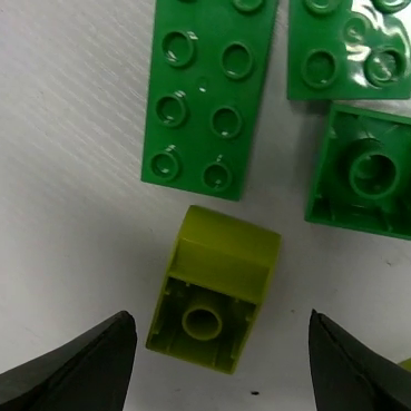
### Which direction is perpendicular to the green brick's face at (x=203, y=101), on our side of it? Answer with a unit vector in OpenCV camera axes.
(-0.19, 0.32, -0.93)

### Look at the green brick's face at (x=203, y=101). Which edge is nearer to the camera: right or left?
right

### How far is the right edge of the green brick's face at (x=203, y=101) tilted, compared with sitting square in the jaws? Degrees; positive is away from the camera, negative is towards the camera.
-6

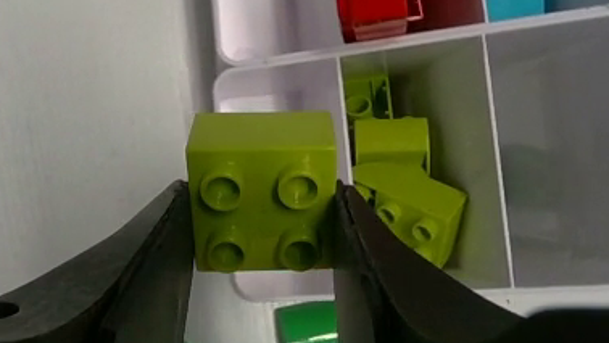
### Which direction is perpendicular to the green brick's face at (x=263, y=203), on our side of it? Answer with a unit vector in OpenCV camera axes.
(0.04, 0.37, -0.93)

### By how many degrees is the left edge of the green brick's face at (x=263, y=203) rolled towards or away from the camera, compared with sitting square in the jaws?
towards by 1°

